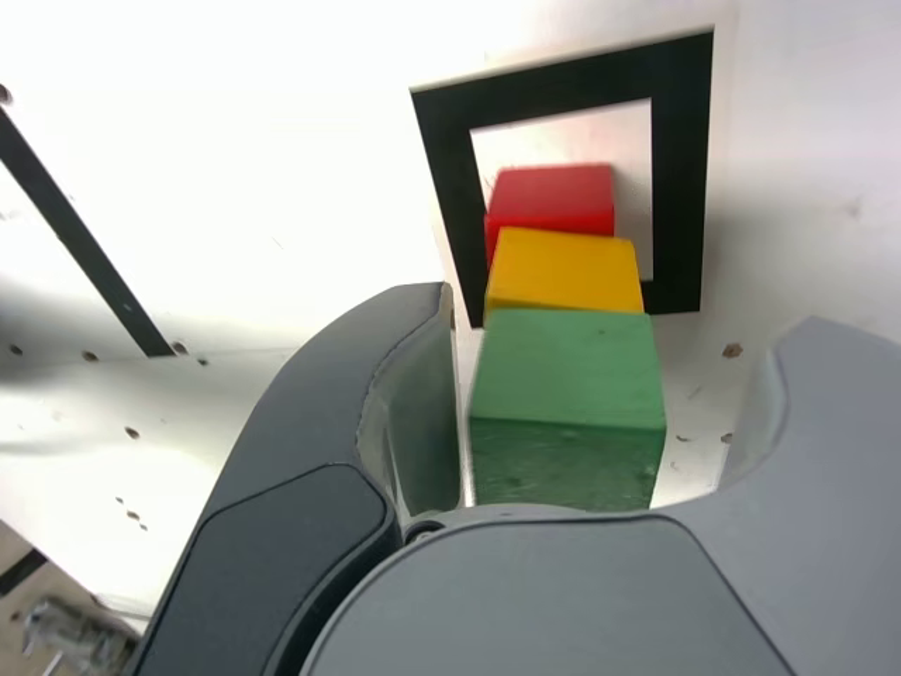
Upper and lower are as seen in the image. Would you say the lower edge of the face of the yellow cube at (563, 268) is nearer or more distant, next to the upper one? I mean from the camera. Nearer
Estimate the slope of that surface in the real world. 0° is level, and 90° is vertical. 90°
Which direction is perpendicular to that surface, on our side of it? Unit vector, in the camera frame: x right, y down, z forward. [-0.03, -0.78, -0.63]
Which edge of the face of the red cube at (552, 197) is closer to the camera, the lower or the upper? Lower
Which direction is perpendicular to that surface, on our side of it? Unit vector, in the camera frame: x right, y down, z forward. [-0.13, -0.78, -0.61]
